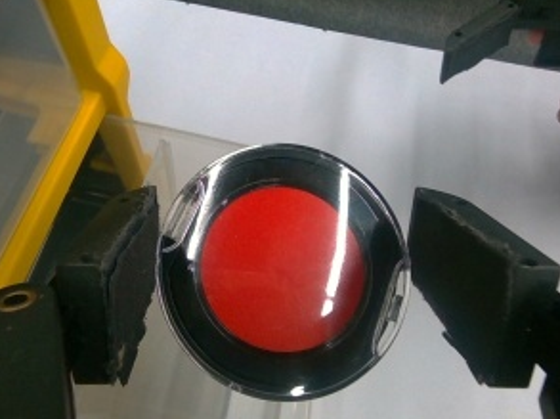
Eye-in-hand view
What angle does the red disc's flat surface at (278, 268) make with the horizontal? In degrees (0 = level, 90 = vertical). 8 degrees
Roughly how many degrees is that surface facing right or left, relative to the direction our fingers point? Right by 6 degrees
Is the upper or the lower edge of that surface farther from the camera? Upper
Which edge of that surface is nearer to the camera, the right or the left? Left
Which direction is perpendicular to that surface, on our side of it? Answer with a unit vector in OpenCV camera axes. (0.15, -0.29, -0.95)
